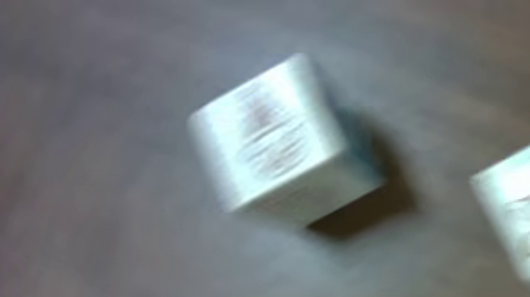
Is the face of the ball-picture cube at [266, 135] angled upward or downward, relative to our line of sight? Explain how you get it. Normal (right, down, forward): x=-0.52, y=-0.29, z=-0.80
Result: Upward
